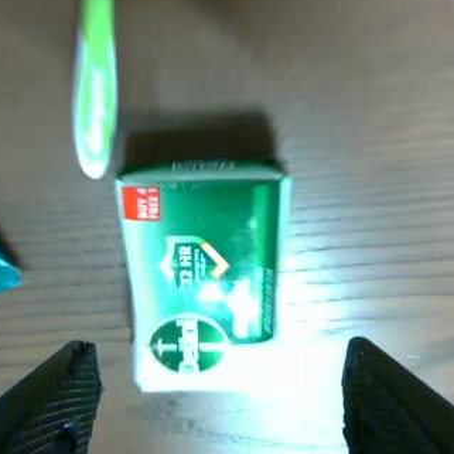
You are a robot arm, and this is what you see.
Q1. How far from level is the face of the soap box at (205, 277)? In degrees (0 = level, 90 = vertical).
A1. 4 degrees

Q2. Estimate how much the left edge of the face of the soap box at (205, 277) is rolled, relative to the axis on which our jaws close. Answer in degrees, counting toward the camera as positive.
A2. 0

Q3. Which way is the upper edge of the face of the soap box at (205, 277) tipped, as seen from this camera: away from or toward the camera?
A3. toward the camera

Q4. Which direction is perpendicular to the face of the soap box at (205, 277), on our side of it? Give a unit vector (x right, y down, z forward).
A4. [0.04, 0.37, -0.93]

